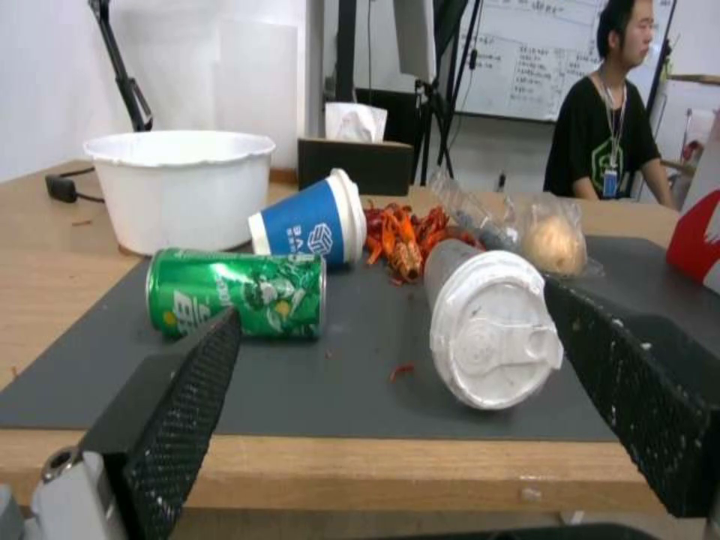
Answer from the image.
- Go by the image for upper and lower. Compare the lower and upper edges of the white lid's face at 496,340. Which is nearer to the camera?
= the upper edge
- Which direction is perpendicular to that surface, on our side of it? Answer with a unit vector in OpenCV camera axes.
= x=-0.05, y=0.20, z=-0.98
